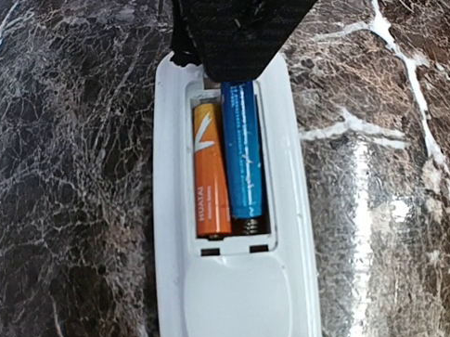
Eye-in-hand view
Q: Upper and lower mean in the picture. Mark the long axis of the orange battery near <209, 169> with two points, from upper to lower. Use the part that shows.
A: <205, 102> and <214, 236>
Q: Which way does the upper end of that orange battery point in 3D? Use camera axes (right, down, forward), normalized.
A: x=-0.08, y=-0.94, z=0.34
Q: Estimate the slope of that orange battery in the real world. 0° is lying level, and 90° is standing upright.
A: 1 degree.
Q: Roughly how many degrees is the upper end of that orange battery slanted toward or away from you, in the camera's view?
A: 21 degrees away from me.
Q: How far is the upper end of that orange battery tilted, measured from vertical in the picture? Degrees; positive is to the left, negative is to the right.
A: 4
